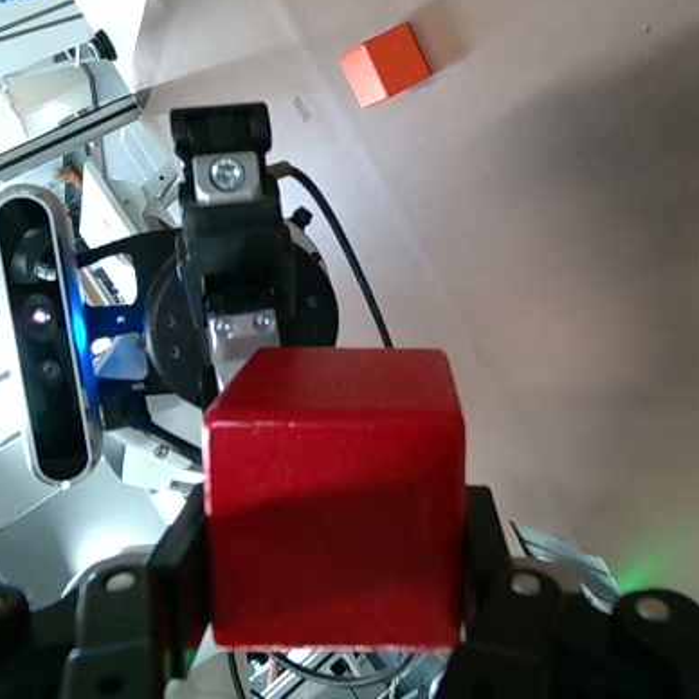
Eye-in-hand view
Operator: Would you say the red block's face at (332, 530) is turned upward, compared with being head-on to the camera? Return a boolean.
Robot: false
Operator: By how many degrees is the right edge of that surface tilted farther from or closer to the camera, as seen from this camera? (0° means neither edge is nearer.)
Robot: closer by 5°
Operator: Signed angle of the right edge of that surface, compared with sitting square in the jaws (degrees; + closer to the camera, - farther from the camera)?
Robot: 1
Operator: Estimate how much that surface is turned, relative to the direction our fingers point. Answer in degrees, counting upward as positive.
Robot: 0
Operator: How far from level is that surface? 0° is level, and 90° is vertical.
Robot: 62°
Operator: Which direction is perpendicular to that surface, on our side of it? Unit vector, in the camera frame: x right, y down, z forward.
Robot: (-0.06, 0.23, -0.97)
